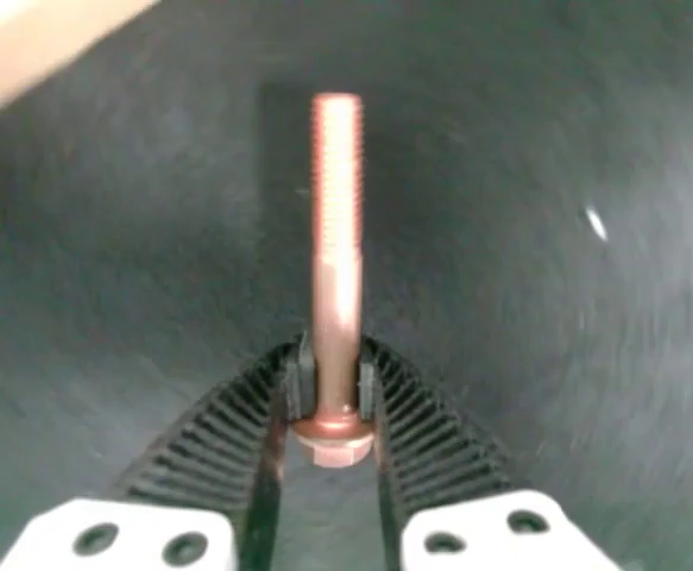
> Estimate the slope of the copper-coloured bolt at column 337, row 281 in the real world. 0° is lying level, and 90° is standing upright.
13°
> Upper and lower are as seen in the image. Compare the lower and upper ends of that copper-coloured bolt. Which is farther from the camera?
the lower end
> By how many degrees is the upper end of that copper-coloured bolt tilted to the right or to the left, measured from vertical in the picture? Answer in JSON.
{"direction": "none", "degrees": 0}
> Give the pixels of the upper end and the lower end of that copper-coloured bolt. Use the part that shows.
column 336, row 94 and column 337, row 467
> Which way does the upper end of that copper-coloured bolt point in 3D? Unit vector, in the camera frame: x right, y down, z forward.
(0.00, -0.98, -0.19)
